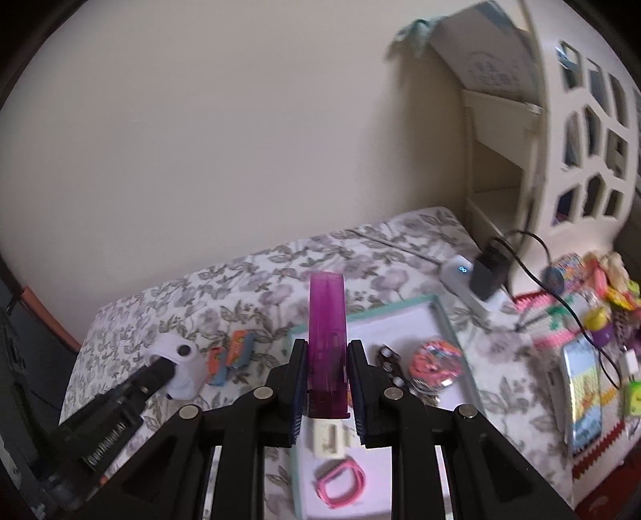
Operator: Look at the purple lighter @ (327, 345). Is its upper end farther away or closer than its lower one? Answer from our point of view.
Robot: farther away
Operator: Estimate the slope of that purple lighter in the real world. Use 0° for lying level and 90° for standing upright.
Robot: 17 deg
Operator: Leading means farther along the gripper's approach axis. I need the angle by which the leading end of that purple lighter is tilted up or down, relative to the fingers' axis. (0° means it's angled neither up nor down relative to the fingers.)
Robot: up by 50 deg
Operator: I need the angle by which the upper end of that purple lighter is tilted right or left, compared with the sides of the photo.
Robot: 0 deg
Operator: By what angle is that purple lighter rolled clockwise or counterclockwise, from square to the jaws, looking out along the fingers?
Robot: 0 deg
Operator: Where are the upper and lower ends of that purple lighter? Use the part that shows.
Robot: (327, 272) and (328, 418)
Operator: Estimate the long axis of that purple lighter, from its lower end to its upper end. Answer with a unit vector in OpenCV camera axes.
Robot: (0.01, -0.86, 0.51)
